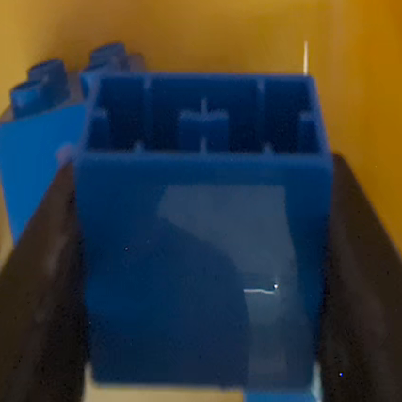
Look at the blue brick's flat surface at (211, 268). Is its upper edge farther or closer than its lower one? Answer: Closer.
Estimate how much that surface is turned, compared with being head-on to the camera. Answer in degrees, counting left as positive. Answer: 1
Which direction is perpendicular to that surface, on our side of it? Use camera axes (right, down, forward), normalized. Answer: [-0.03, 0.61, -0.79]
